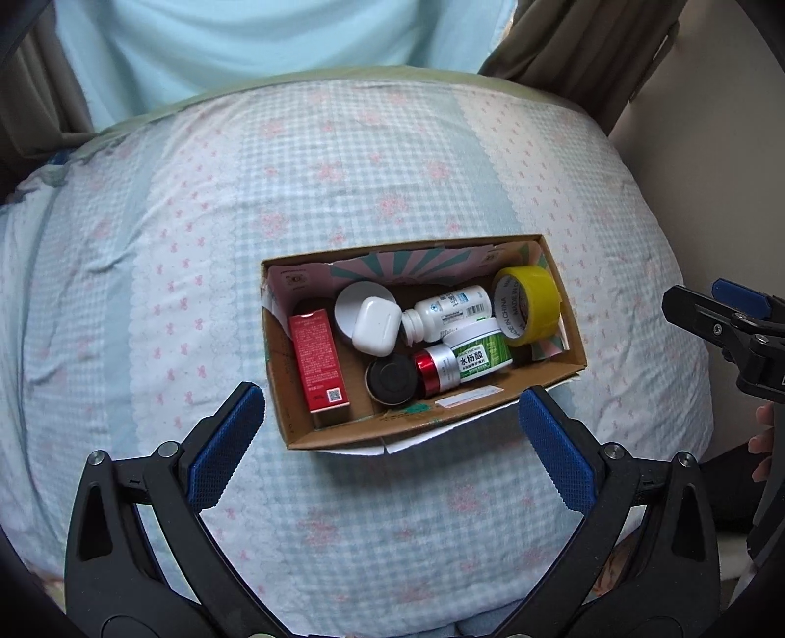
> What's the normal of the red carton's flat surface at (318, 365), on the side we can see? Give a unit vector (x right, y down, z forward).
[0.14, -0.27, -0.95]
